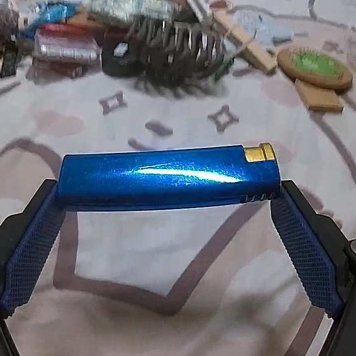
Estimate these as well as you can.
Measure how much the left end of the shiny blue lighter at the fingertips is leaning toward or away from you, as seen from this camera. away by 3°
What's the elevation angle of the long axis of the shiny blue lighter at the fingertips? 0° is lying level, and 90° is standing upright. 5°
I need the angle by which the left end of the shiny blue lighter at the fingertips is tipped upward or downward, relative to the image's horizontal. down by 3°
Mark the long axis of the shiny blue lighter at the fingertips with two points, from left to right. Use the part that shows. x=53, y=183 and x=279, y=171
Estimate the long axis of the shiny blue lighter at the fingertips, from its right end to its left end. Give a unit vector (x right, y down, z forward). (-1.00, 0.06, 0.01)
